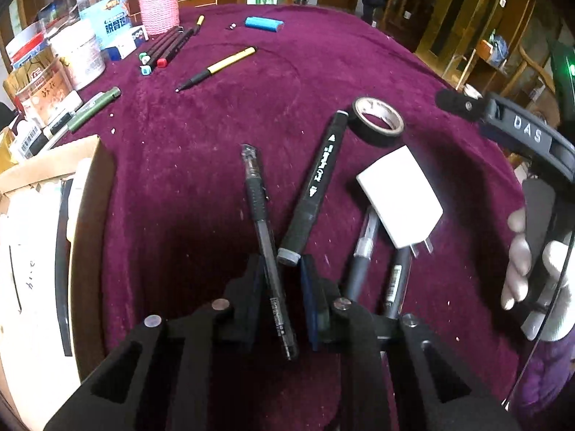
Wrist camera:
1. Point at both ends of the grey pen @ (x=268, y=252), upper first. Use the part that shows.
(x=248, y=143) and (x=291, y=359)
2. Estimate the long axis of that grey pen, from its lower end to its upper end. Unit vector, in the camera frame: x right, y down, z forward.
x=-0.22, y=-0.88, z=0.41
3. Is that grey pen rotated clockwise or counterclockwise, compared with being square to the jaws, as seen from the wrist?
CCW
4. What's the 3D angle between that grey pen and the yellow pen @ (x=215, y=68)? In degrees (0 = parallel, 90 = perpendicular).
44°
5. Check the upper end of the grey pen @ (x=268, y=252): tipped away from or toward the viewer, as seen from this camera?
away
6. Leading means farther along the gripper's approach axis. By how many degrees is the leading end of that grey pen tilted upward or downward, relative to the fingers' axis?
46° up
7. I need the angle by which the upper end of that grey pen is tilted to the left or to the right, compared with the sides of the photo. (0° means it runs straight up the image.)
11° left
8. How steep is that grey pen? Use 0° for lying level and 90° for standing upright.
1°
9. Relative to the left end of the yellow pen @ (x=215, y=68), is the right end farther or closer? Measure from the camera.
farther
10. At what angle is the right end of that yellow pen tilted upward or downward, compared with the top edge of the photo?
29° up
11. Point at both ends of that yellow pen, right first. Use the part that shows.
(x=256, y=48) and (x=176, y=92)
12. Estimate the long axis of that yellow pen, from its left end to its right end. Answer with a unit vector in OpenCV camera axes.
x=0.52, y=-0.74, z=0.42
